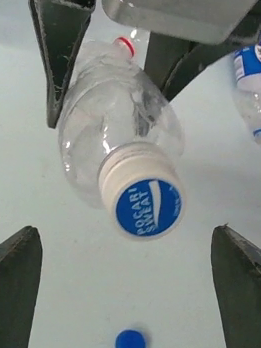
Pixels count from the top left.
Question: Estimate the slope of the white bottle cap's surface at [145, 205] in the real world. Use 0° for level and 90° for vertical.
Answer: 45°.

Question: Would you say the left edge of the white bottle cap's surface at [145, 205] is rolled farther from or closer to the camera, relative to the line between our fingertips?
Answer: Closer.

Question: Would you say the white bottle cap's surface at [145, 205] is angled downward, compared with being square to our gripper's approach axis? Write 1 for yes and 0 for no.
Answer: 0

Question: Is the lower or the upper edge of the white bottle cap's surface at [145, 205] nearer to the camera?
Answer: Upper.

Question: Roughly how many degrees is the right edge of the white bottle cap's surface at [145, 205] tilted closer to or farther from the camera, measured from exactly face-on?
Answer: Farther by 13°.

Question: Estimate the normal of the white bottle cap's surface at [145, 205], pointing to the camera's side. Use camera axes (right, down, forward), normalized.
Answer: [0.17, 0.38, -0.91]

